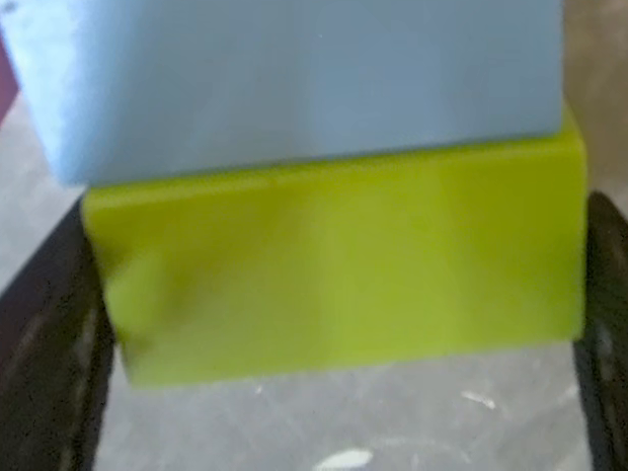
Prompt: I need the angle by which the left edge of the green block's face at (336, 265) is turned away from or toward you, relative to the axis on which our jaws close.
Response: 0 deg.

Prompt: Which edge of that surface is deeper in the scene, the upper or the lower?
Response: The lower edge.

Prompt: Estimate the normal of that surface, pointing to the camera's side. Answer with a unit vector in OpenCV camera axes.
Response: [-0.02, 0.73, -0.68]

